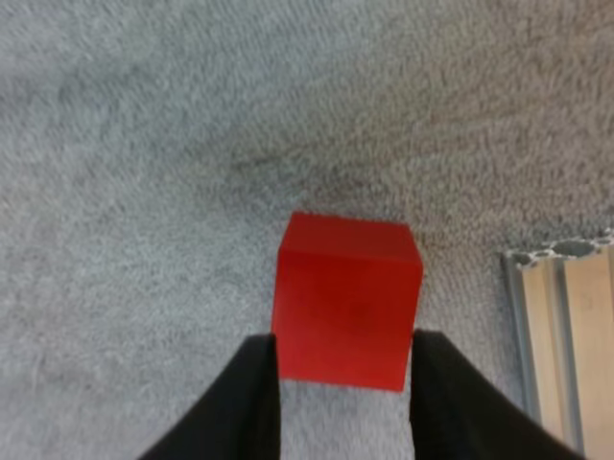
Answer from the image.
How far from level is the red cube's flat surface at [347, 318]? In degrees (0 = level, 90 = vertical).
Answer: 2 deg
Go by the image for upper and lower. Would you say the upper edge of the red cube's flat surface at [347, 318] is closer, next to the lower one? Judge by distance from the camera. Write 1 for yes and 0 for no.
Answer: 1
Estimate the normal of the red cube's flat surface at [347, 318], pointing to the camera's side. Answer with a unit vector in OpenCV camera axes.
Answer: [-0.05, 0.25, -0.97]
